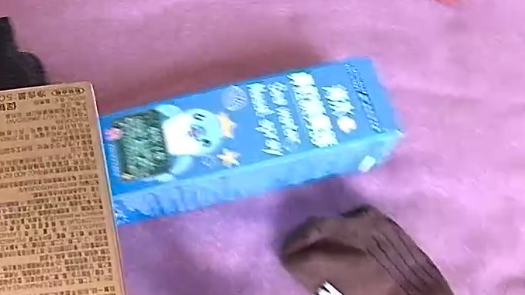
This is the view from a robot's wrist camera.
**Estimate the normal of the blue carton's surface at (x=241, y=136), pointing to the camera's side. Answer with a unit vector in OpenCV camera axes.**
x=0.06, y=-0.41, z=-0.91

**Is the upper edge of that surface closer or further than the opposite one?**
further

